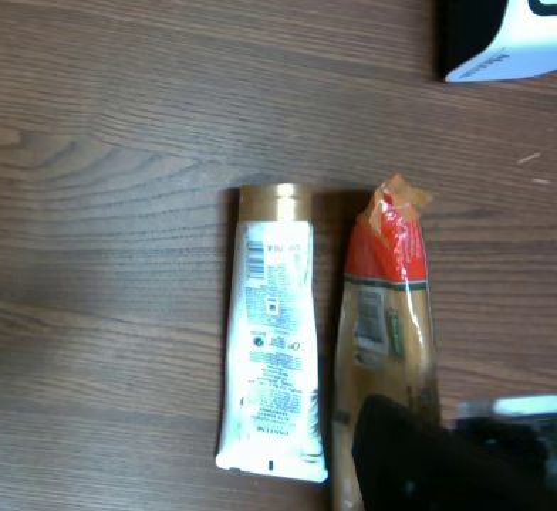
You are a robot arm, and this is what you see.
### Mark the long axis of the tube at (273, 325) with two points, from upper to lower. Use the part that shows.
(276, 184) and (269, 476)

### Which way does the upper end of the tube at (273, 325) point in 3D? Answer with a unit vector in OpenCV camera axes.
[0.02, -1.00, -0.06]

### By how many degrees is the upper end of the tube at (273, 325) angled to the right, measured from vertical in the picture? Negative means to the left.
1

